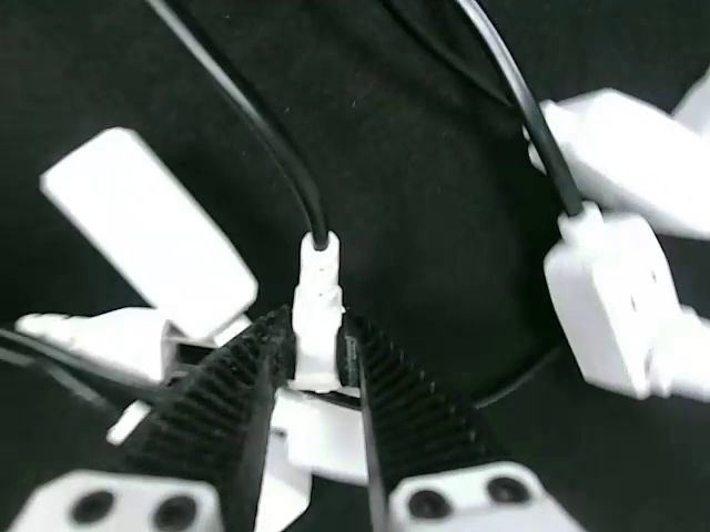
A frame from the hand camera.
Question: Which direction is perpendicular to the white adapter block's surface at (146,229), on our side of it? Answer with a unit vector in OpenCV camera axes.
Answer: x=0.21, y=0.21, z=-0.95

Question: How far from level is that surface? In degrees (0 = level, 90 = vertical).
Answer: 3°.

